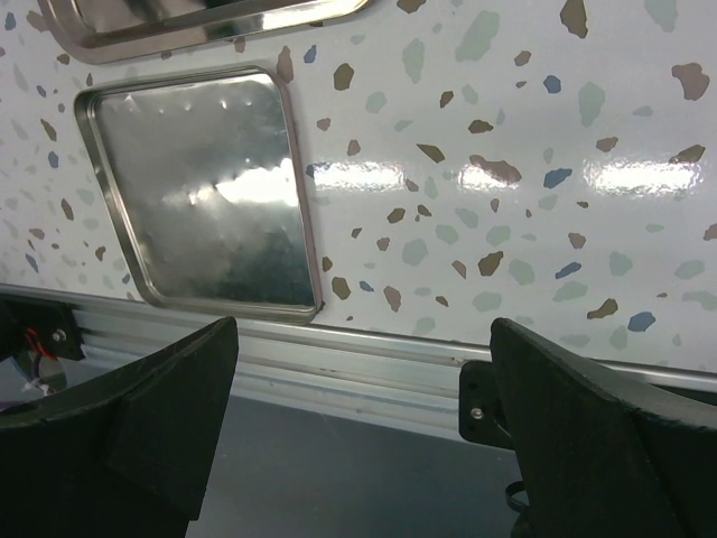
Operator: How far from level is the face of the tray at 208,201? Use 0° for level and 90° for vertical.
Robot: 1 degree.
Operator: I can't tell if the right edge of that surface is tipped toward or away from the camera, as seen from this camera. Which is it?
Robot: Toward.
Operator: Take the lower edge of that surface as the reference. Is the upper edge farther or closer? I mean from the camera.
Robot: Closer.
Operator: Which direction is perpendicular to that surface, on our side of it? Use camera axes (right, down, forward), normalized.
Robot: [-0.36, 0.41, -0.84]
